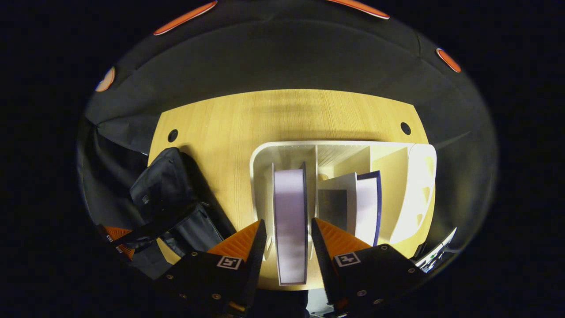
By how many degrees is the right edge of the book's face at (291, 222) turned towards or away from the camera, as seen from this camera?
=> 0°
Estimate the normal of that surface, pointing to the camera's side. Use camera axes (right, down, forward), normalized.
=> (-0.06, -0.20, -0.98)
